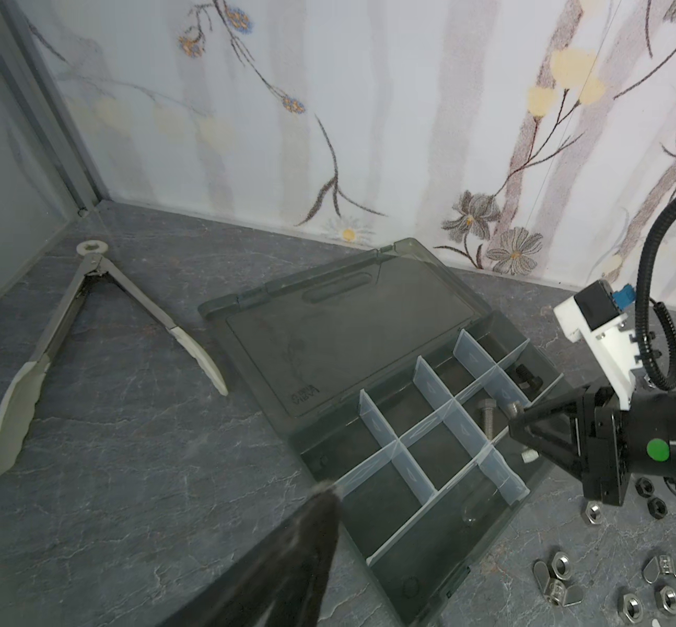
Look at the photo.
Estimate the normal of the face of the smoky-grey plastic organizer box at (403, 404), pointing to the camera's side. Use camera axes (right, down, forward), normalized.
(0.04, -0.63, -0.78)

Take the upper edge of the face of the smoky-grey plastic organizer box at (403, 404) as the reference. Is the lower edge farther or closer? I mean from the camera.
closer

